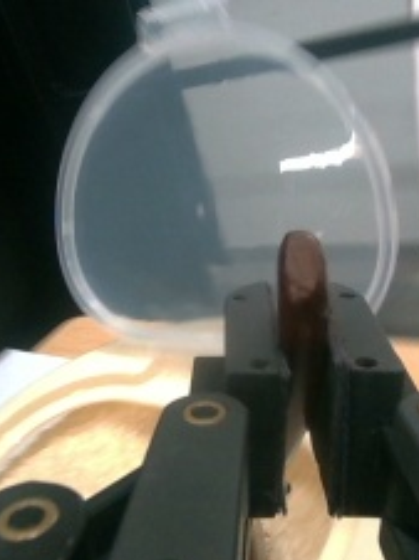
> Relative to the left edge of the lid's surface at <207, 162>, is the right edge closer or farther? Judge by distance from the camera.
Closer
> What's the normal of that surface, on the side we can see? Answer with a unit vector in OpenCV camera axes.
(-0.58, 0.21, -0.79)
